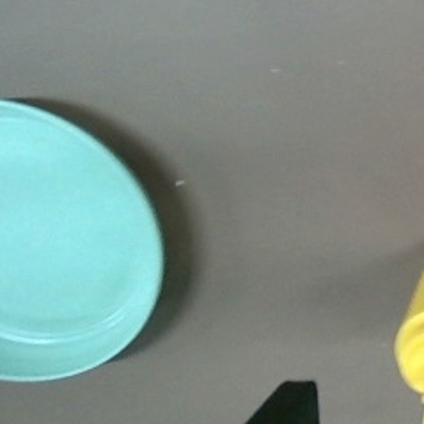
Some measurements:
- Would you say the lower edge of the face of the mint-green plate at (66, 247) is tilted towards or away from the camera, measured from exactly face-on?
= away from the camera
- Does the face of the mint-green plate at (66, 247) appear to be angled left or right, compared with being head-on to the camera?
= left
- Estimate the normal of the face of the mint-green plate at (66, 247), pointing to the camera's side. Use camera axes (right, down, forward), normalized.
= x=-0.42, y=0.32, z=-0.85
